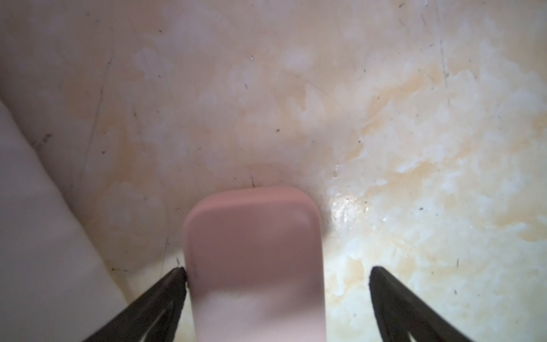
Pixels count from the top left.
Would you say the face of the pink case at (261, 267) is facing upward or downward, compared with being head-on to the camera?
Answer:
Down.
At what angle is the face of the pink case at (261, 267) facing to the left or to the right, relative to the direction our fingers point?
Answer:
6° right.
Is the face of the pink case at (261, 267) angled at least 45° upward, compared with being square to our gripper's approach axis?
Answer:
No.
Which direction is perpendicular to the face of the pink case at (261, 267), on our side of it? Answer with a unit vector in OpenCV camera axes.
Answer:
x=0.09, y=0.13, z=-0.99
